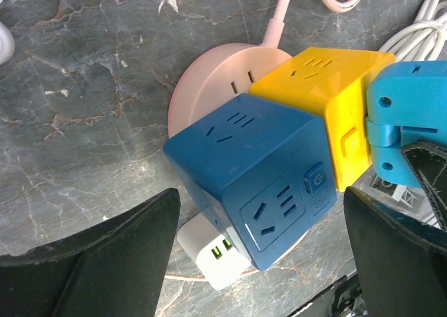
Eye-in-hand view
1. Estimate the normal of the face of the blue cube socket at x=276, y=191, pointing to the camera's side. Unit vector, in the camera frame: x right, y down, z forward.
x=0.49, y=0.31, z=-0.81
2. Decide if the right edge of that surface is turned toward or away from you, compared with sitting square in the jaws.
Away.
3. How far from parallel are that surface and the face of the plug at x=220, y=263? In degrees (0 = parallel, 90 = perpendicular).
2°.
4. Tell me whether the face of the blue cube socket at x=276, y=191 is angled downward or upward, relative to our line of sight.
Down.
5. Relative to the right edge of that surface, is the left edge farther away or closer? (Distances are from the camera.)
Closer.
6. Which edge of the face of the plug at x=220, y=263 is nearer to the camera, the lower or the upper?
Upper.
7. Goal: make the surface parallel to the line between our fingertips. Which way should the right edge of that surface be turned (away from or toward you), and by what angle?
Turn it 38° toward me.
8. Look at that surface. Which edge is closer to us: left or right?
Left.
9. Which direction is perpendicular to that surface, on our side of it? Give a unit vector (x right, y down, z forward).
x=0.52, y=0.30, z=-0.80
